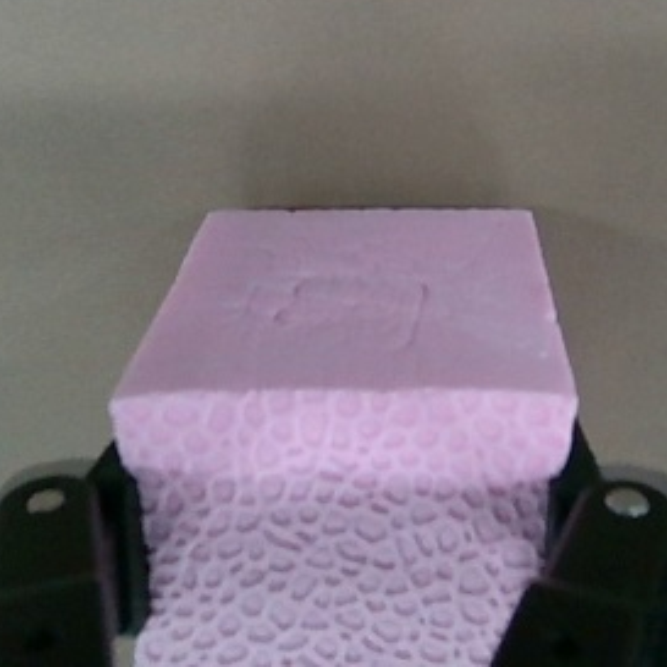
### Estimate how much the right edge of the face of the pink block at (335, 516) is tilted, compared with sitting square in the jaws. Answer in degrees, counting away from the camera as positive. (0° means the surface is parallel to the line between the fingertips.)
0

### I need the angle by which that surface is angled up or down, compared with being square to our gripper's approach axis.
down by 3°

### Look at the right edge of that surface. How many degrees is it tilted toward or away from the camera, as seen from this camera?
toward the camera by 6°

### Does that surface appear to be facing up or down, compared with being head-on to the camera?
down

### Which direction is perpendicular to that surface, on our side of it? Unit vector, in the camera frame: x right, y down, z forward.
[-0.10, 0.38, -0.92]

